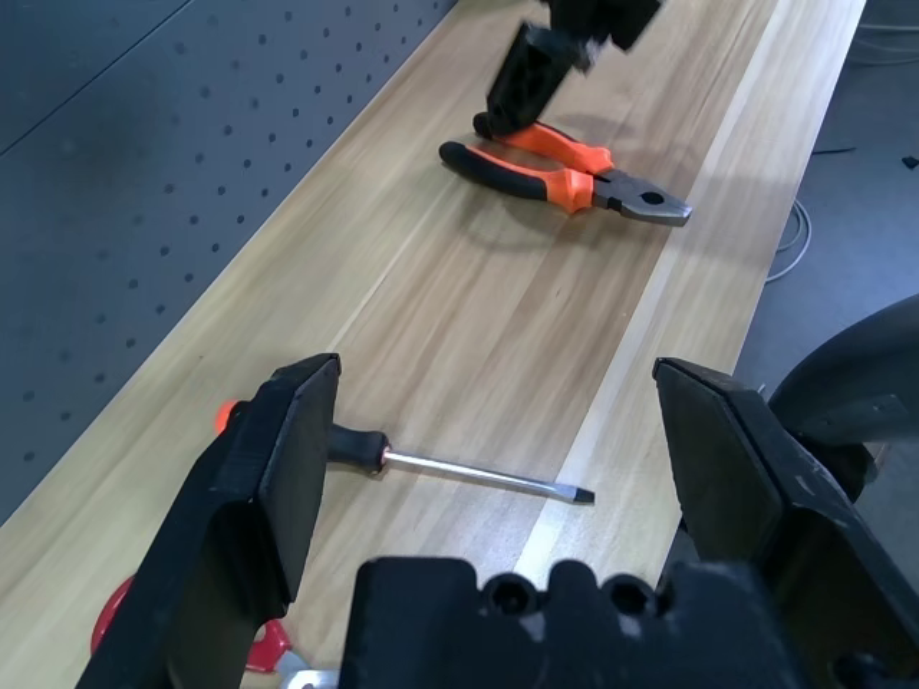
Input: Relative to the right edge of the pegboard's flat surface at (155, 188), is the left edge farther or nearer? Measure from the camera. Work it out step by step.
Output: Normal (right, down, forward): [0.86, 0.34, -0.37]
Result: nearer
